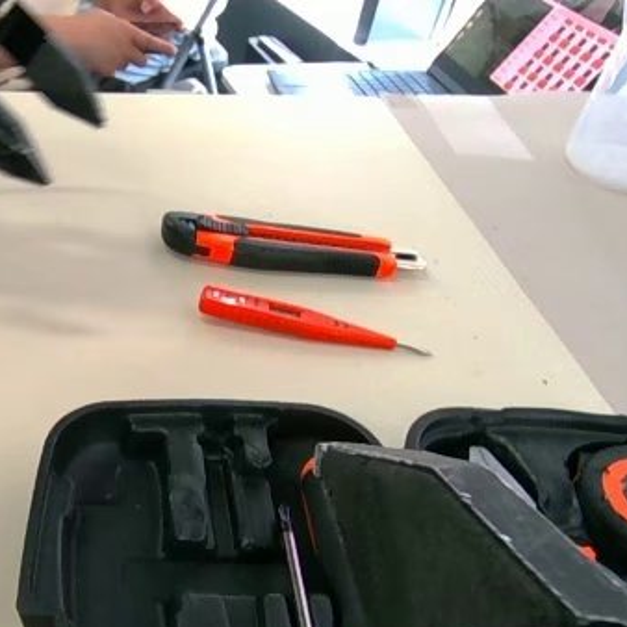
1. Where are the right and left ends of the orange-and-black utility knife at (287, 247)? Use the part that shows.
(425, 264) and (160, 232)
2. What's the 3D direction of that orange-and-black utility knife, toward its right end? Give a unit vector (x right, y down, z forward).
(0.95, 0.15, 0.26)
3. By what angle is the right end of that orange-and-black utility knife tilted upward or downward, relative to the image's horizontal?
7 degrees downward
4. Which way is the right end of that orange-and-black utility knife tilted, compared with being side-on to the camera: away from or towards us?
away from us
